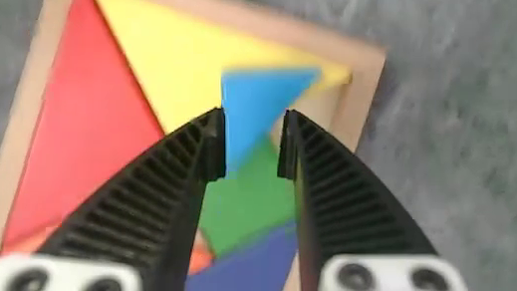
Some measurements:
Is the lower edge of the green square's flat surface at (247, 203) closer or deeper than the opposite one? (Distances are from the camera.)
Deeper
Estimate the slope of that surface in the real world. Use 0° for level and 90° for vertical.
0°
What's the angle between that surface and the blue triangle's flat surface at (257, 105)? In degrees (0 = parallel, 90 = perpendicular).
0°
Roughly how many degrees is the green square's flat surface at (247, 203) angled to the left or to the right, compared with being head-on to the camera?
1° right
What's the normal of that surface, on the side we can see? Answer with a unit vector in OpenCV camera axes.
[0.05, 0.28, -0.96]
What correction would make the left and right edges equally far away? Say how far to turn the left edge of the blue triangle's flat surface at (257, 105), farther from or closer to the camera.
Turn it 3° farther from the camera
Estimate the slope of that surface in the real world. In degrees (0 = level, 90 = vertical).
1°
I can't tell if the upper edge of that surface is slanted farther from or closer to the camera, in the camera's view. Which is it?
Closer
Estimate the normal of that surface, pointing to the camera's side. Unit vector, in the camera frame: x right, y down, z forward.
[0.05, 0.28, -0.96]
